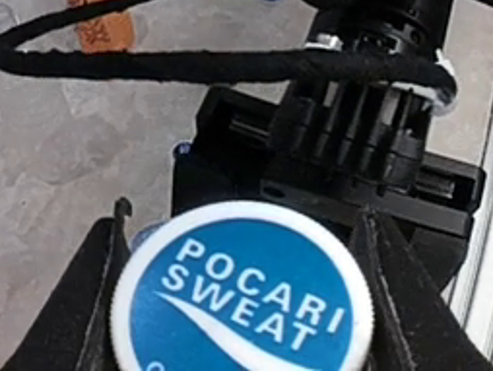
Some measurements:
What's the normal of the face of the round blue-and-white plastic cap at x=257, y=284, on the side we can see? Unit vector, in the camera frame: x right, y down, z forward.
[-0.01, -0.45, -0.90]

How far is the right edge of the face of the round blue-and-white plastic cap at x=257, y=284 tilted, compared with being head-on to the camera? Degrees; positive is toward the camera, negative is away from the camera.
0

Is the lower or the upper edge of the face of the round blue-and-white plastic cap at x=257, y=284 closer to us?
lower

